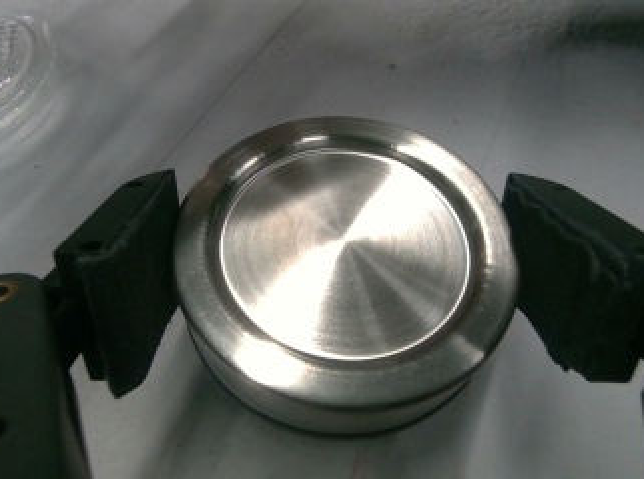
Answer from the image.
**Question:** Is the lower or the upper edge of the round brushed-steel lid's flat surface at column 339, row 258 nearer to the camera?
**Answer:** Lower.

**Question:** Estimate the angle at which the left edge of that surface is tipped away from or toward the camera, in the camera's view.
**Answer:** 5° toward.

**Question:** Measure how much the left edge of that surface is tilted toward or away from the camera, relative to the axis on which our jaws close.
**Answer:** 1° toward.

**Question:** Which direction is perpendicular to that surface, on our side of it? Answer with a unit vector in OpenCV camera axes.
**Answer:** [0.04, -0.52, -0.86]

